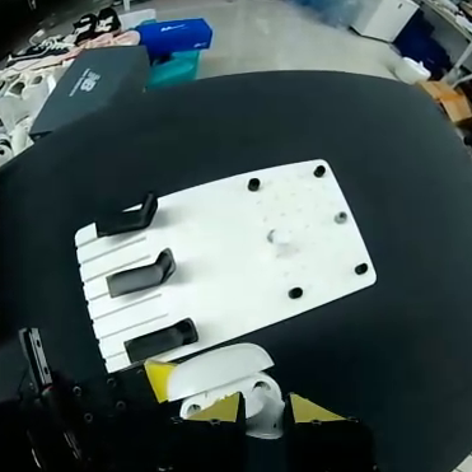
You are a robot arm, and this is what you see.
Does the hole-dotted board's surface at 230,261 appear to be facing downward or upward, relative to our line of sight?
Upward.

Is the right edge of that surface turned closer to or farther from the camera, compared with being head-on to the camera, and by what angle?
Farther from the camera by 3 degrees.

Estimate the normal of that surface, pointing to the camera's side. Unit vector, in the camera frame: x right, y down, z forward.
[0.07, -0.32, -0.95]

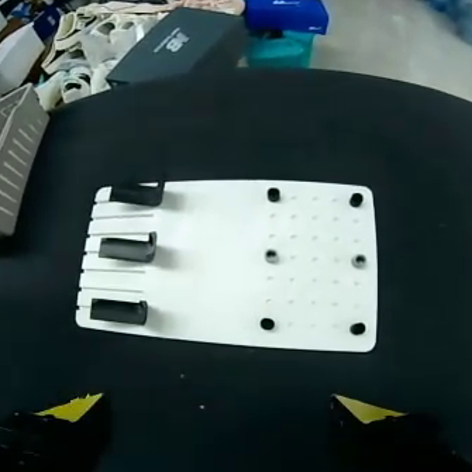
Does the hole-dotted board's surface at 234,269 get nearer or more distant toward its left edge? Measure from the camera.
More distant.

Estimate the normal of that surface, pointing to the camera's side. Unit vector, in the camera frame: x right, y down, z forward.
[-0.14, -0.31, -0.94]

